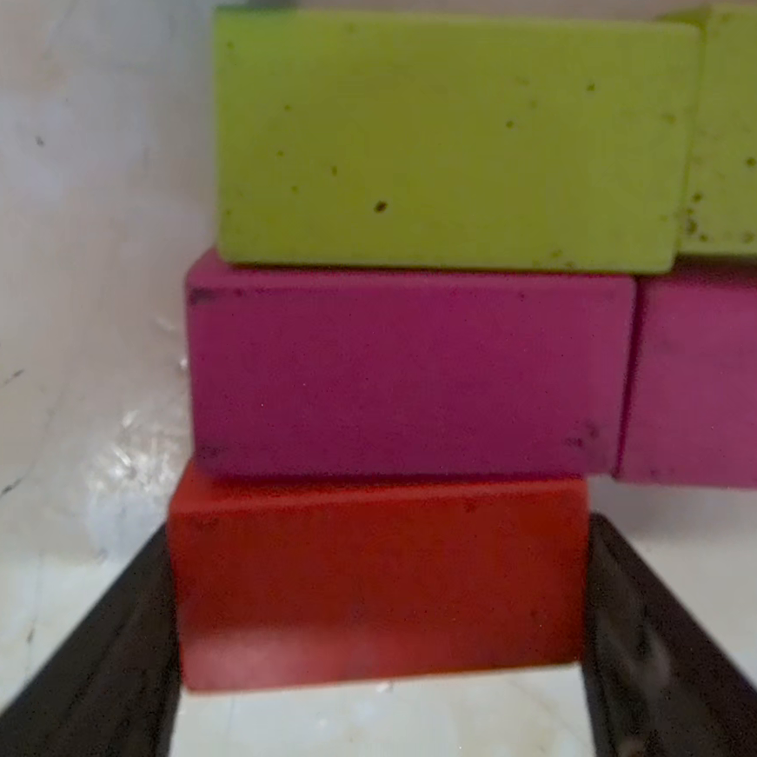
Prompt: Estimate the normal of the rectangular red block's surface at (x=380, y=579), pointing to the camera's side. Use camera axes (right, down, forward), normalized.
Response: [0.07, 0.41, -0.91]

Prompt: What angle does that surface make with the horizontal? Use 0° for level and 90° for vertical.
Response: 3°

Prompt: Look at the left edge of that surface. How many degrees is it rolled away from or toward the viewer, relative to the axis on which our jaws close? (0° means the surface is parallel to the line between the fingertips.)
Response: Toward by 4°

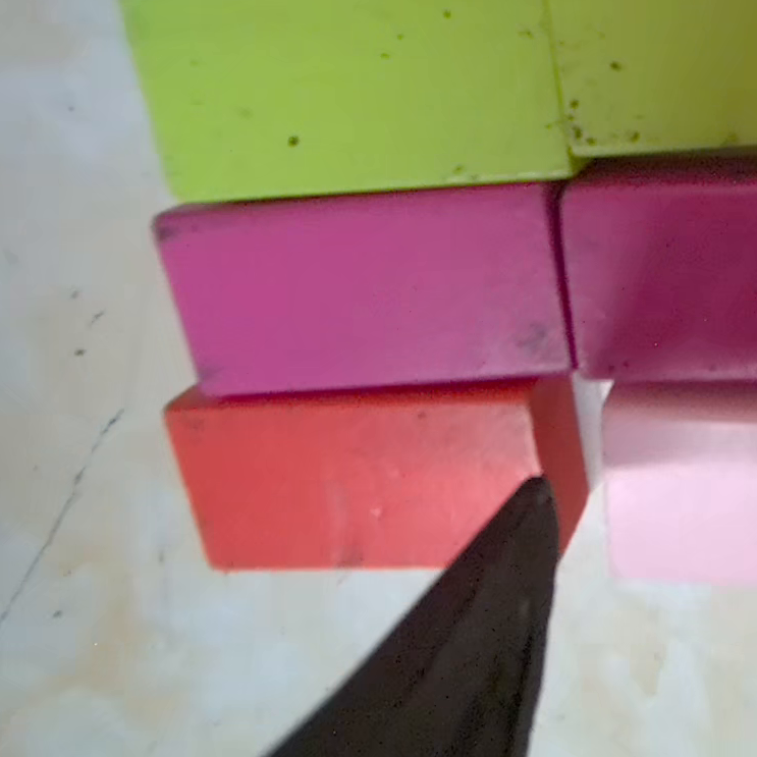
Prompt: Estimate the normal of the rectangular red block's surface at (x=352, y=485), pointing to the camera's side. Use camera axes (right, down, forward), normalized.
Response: [-0.50, 0.49, -0.72]

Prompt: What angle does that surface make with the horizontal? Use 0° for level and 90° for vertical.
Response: 0°

